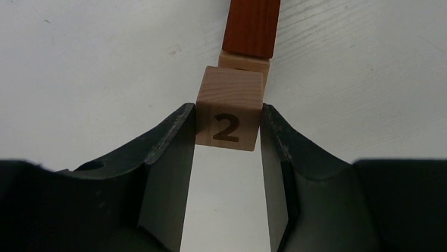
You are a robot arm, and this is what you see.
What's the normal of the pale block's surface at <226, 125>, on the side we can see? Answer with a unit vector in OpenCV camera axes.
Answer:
x=-0.11, y=0.64, z=-0.76
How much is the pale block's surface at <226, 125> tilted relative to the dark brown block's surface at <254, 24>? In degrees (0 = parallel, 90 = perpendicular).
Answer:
46°
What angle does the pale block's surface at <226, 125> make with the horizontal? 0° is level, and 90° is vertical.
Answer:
1°
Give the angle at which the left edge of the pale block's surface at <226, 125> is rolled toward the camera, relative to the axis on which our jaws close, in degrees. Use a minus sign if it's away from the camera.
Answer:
-4
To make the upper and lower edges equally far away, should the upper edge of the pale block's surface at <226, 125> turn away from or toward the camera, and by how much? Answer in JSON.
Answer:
{"turn": "away", "degrees": 40}
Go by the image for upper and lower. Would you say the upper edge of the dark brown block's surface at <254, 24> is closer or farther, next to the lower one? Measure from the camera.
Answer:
farther
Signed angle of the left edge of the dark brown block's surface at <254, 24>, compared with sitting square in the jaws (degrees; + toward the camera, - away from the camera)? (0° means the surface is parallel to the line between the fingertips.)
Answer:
5
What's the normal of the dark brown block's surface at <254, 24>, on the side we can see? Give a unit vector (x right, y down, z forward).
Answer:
x=0.03, y=-0.09, z=-1.00
